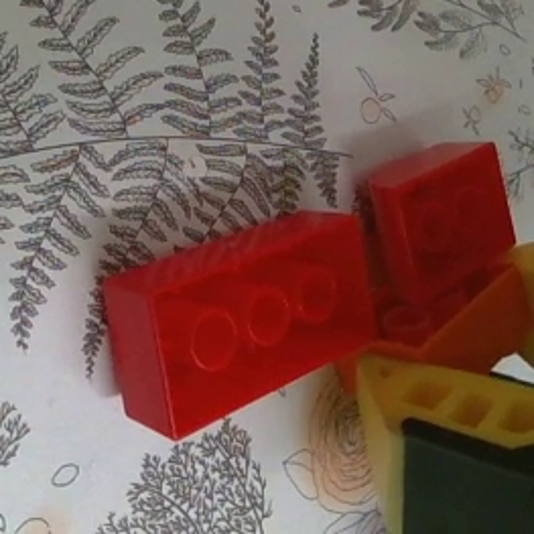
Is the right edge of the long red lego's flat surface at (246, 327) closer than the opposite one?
Nope
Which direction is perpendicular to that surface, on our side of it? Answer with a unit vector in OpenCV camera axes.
[0.65, -0.01, -0.76]
